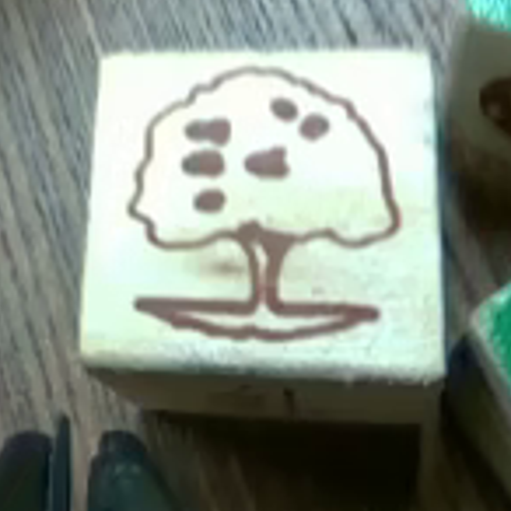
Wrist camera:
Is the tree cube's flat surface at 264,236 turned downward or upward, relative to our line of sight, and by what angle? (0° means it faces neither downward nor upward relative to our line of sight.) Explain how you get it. Normal (right, down, forward): (-0.05, -0.22, -0.97)
Result: Up by 14°
